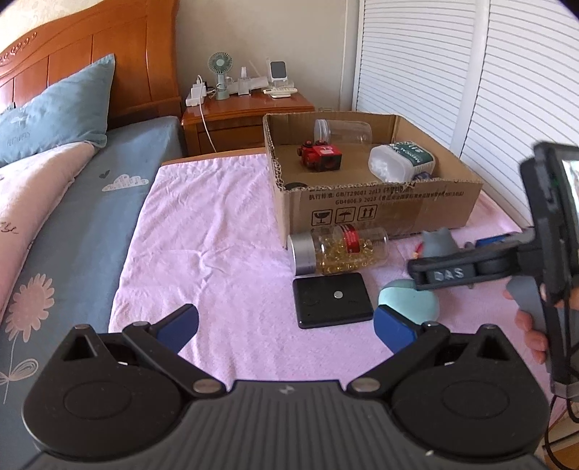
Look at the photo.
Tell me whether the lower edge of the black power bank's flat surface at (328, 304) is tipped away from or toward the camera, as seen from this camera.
Toward
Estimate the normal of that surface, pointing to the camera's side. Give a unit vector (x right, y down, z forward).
x=0.00, y=-0.73, z=-0.68
